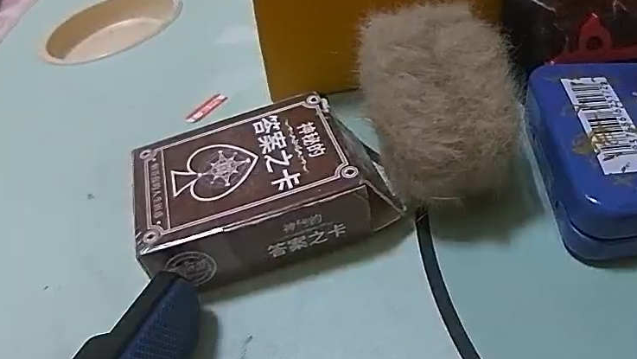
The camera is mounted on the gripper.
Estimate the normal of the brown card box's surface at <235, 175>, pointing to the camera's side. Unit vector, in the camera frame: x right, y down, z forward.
[-0.16, -0.68, -0.72]
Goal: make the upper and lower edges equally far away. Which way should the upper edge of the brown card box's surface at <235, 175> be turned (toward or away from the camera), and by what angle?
Turn it 45° toward the camera
